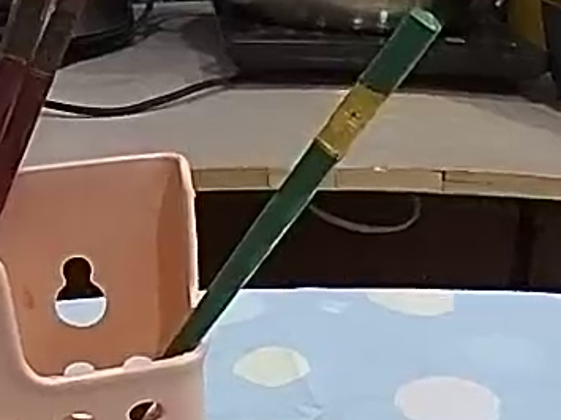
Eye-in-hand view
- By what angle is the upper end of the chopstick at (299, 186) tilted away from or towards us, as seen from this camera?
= towards by 29°
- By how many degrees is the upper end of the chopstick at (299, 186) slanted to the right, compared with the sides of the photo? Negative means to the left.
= 37
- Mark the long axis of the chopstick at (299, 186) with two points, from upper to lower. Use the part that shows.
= (430, 13) and (169, 363)
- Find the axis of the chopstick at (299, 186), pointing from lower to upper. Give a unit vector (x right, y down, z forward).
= x=0.51, y=-0.71, z=-0.49
